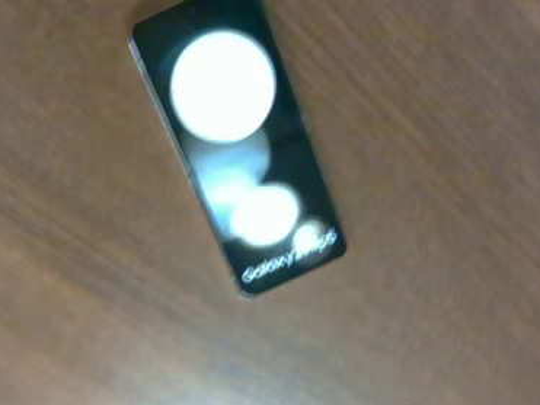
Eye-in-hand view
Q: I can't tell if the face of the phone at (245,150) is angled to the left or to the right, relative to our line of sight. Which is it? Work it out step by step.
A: Normal (right, down, forward): (0.25, 0.15, -0.96)
Result: Right.
